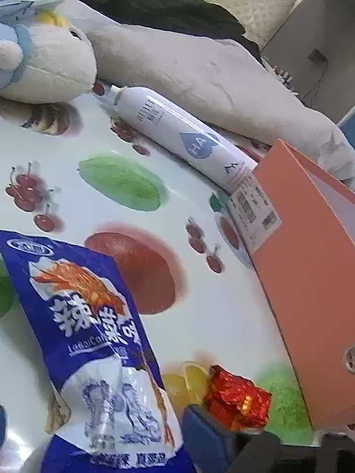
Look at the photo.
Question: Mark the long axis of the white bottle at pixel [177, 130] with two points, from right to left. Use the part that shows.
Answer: [245, 180] and [106, 86]

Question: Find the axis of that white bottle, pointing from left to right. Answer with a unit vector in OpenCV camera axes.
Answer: x=0.81, y=0.57, z=0.16

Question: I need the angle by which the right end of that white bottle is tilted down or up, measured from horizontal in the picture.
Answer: 34 deg down

